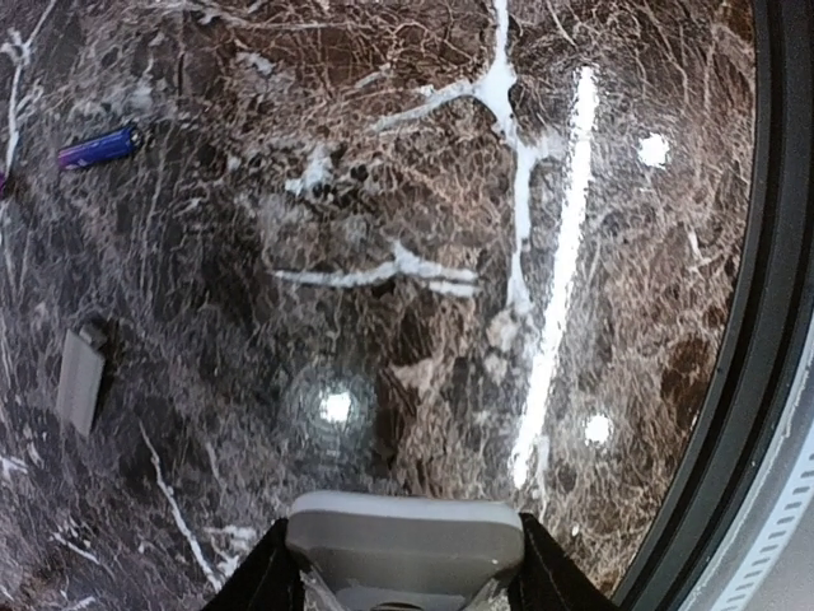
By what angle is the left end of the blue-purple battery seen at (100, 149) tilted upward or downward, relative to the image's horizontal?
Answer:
downward by 17°
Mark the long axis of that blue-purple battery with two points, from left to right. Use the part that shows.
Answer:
(58, 163) and (143, 137)
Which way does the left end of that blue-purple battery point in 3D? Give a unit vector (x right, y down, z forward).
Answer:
x=-1.00, y=0.05, z=0.06
